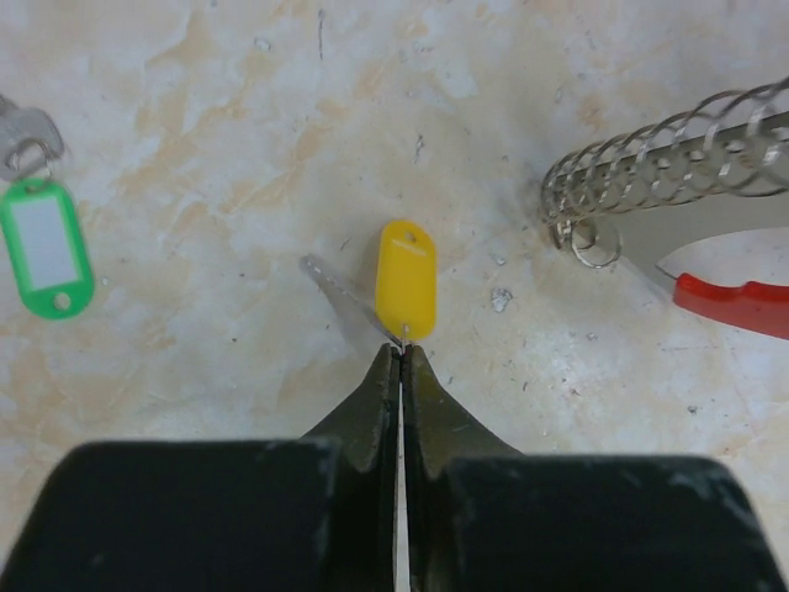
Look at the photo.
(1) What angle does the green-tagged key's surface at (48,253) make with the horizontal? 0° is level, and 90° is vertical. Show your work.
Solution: Normal (right, down, forward): x=0.16, y=-0.06, z=-0.99
Up: x=0.11, y=-0.06, z=-0.99
Result: 3°
